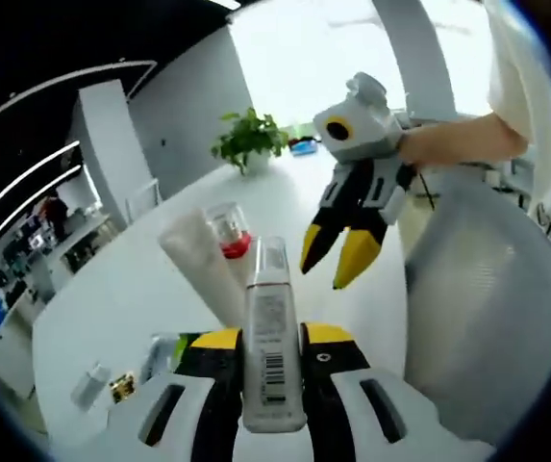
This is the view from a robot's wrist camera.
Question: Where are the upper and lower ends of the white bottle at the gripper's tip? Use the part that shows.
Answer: column 271, row 238 and column 270, row 432

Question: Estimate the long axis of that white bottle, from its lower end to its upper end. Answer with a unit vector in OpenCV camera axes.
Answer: (-0.01, -0.63, 0.78)

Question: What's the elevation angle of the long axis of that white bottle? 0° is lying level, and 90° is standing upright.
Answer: 8°

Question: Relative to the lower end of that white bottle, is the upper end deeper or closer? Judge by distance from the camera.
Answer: Deeper

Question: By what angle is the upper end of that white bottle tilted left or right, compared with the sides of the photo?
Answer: 0°

